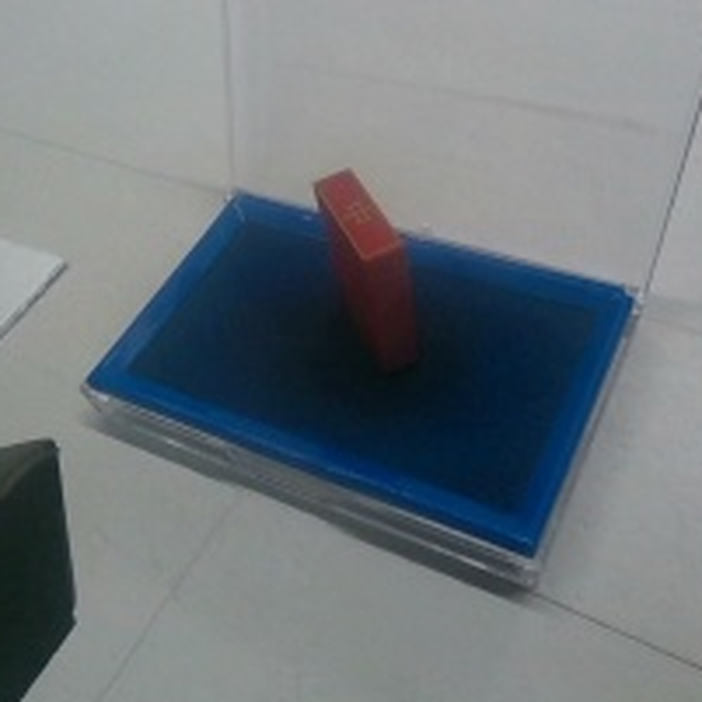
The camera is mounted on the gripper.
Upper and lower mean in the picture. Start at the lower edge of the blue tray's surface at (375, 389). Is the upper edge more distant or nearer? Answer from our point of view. more distant
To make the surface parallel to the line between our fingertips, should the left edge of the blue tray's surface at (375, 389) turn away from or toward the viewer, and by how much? turn it 8 deg toward the viewer
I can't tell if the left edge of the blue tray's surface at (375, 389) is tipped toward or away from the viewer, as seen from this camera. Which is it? away
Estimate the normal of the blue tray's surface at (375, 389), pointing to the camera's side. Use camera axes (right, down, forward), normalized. (-0.15, -0.62, -0.77)
